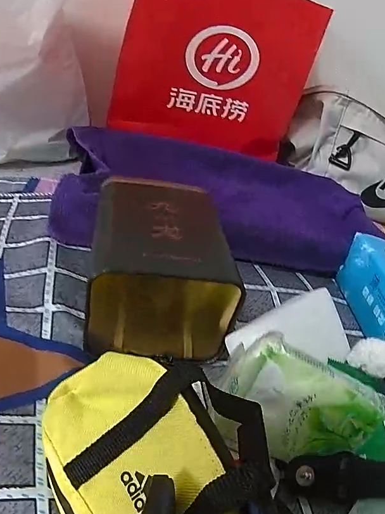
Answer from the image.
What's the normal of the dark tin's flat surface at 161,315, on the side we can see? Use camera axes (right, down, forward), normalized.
(0.13, 0.56, -0.82)

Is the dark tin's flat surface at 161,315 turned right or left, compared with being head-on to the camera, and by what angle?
6° right

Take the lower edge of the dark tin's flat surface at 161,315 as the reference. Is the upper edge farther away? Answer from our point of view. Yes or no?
no

